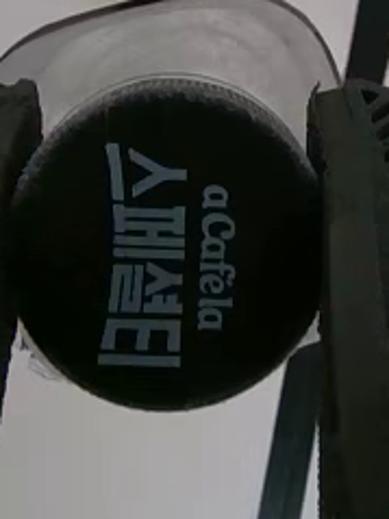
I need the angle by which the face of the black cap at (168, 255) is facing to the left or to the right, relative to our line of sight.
to the left by 3°
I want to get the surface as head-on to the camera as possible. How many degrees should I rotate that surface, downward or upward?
turn it upward by 21°
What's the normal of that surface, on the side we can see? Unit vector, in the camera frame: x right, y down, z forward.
[-0.03, 0.36, -0.93]
